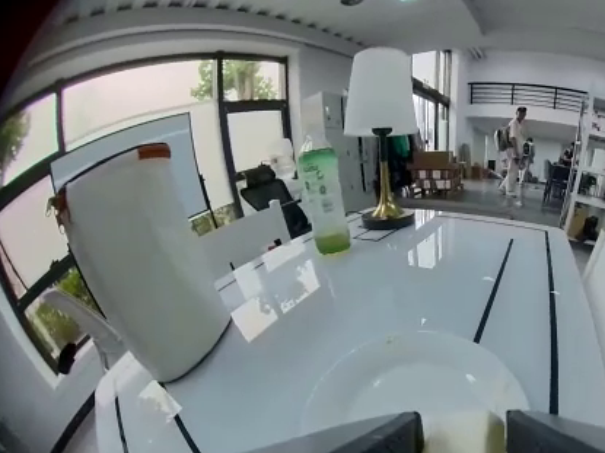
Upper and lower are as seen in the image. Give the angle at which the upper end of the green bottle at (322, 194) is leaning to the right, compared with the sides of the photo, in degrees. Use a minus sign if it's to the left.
-10
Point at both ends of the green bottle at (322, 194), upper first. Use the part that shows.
(314, 132) and (335, 253)
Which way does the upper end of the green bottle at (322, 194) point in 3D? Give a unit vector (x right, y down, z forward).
[-0.24, -0.95, -0.20]
